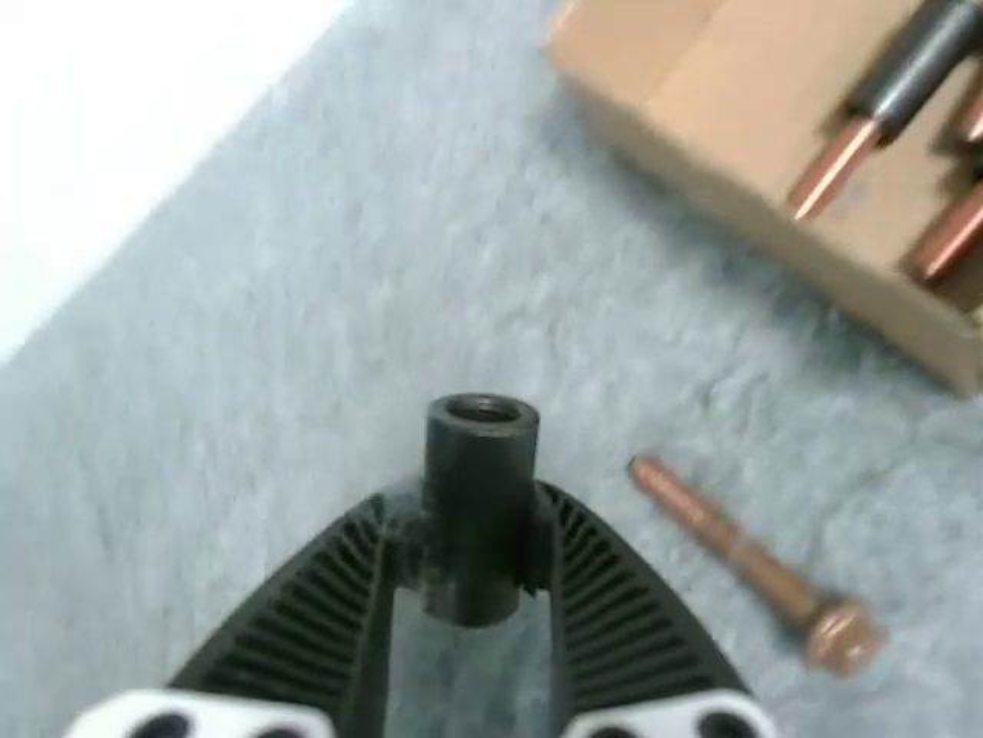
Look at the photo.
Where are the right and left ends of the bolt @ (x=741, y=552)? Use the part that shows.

(x=868, y=661) and (x=632, y=460)

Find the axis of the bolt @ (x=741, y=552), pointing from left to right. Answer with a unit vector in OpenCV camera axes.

x=0.56, y=0.51, z=-0.65

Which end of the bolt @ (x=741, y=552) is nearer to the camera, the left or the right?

Right

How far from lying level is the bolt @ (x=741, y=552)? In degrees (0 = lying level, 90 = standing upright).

2°

